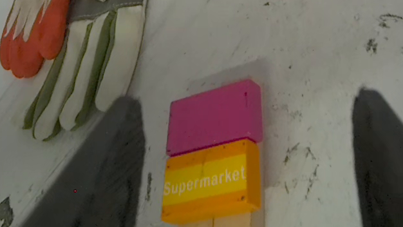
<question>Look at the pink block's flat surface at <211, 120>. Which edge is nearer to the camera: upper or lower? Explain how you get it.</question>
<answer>Normal (right, down, forward): x=-0.60, y=-0.28, z=-0.75
Result: Lower</answer>
